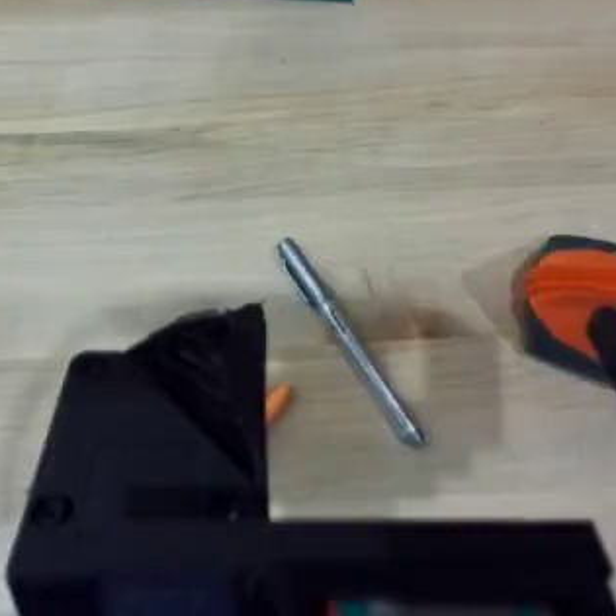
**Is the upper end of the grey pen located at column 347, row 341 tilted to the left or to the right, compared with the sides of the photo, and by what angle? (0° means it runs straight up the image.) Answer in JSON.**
{"direction": "left", "degrees": 34}

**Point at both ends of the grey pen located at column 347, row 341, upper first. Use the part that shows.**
column 280, row 241 and column 417, row 447

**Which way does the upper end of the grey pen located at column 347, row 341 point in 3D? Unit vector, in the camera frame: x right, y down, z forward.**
x=-0.55, y=-0.83, z=-0.01

